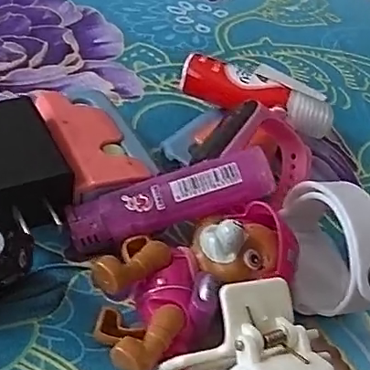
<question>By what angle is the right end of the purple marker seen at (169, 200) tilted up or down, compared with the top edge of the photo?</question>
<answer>17° up</answer>
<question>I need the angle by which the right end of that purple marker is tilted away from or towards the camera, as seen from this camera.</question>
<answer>2° away</answer>
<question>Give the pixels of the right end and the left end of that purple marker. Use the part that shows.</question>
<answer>(271, 169) and (67, 233)</answer>
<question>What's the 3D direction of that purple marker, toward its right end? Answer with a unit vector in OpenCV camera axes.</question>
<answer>(0.95, -0.30, 0.06)</answer>
